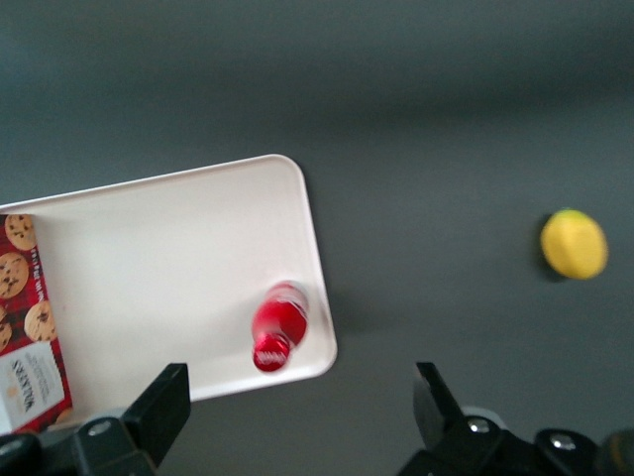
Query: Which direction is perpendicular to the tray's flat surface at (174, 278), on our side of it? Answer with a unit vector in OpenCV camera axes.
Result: [0.05, 0.03, -1.00]
